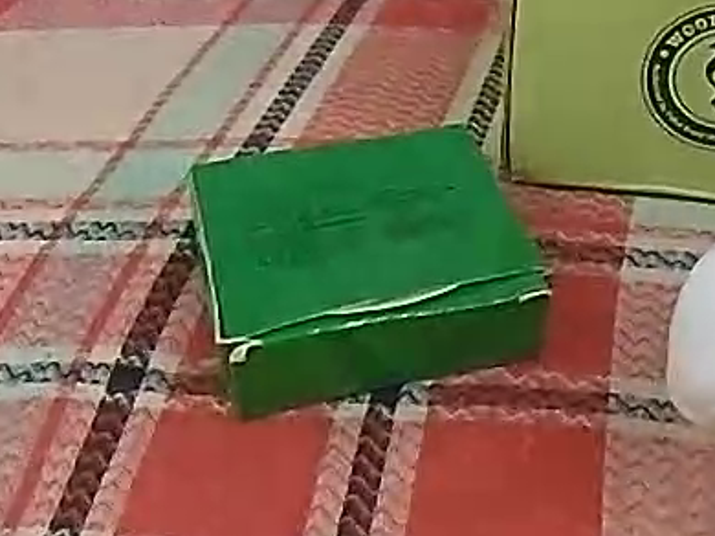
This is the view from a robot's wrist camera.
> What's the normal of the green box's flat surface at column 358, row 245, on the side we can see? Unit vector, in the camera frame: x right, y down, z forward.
(-0.04, -0.80, -0.59)
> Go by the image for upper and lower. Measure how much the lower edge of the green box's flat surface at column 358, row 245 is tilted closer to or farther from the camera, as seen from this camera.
54 deg closer
